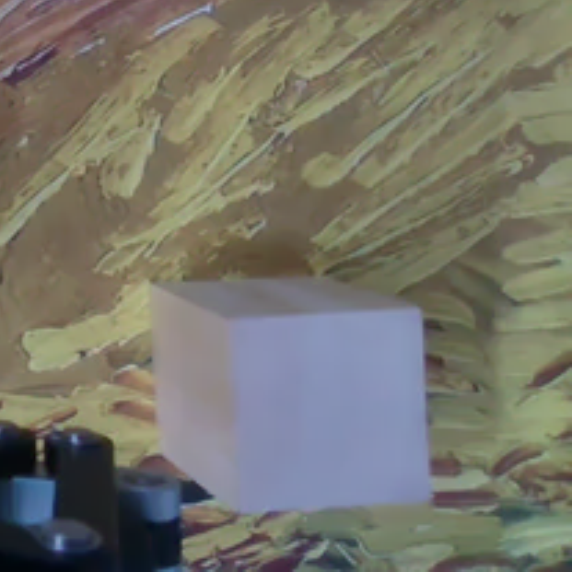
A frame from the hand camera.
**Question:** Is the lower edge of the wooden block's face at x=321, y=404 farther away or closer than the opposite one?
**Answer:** farther away

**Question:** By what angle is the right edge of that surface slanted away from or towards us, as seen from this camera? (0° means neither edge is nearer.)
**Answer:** away by 28°

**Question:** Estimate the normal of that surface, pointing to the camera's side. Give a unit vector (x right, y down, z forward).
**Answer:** (0.44, 0.18, -0.88)

